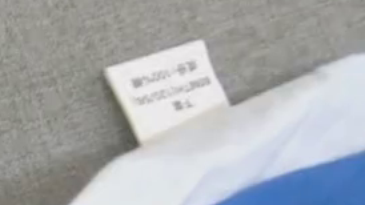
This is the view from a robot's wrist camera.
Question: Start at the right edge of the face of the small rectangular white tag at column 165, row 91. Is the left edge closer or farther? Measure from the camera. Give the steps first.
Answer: Normal (right, down, forward): x=0.48, y=-0.22, z=-0.85
Result: Closer.

